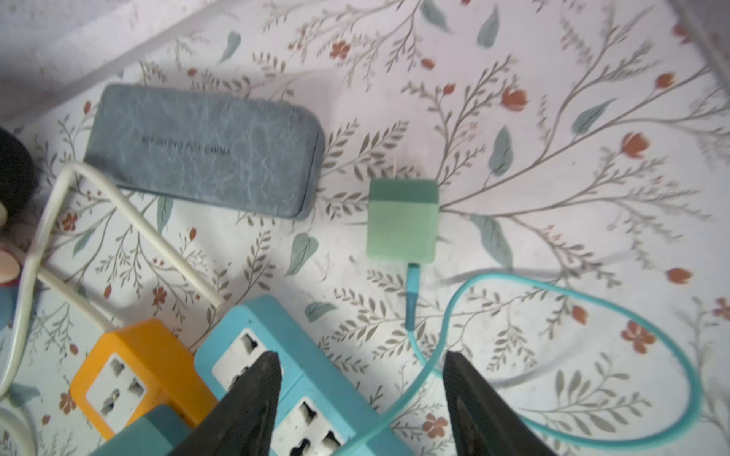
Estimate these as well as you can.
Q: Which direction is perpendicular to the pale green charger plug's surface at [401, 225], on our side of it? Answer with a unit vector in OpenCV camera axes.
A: (-0.11, -0.02, -0.99)
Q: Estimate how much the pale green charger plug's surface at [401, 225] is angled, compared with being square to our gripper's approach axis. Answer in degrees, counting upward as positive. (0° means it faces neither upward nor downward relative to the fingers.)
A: 29
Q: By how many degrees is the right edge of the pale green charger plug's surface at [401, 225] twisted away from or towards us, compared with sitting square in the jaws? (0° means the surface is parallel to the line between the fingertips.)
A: Towards us by 7°.
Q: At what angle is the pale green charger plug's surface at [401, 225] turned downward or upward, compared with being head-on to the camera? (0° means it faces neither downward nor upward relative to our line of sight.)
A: Upward by 2°.
